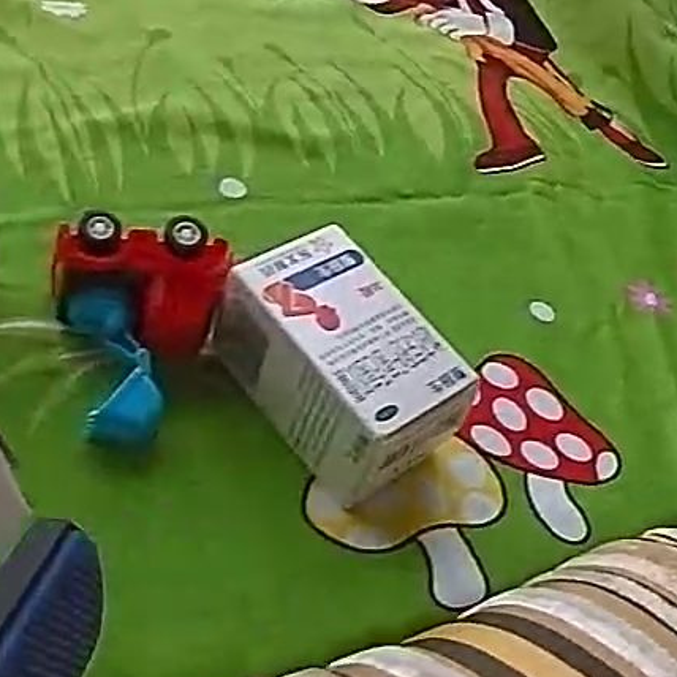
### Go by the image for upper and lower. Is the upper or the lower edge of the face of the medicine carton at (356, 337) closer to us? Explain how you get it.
Normal (right, down, forward): (0.26, -0.59, -0.76)
Result: Lower

